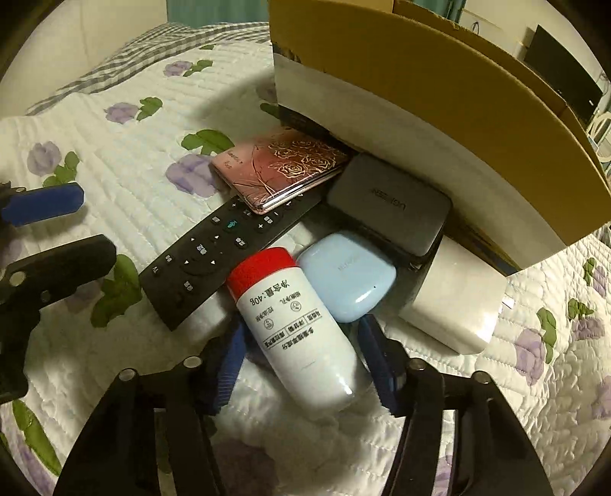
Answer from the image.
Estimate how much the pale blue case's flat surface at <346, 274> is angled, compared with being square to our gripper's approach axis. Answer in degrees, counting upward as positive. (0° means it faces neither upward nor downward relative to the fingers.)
41
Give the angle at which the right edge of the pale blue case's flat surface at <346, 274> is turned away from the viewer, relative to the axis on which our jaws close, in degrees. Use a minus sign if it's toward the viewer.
-3
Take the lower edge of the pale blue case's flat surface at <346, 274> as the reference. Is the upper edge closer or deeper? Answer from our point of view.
deeper
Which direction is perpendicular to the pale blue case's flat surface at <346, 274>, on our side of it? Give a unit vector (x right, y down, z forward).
[-0.04, -0.47, -0.88]
